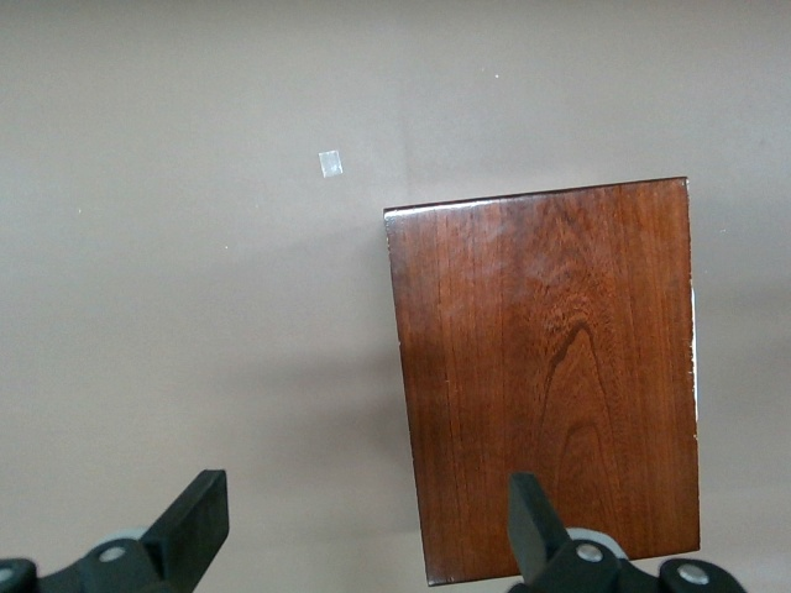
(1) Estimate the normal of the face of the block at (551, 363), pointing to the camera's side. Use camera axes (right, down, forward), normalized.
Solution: [0.02, 0.12, -0.99]
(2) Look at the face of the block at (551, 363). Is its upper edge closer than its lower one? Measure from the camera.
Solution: yes
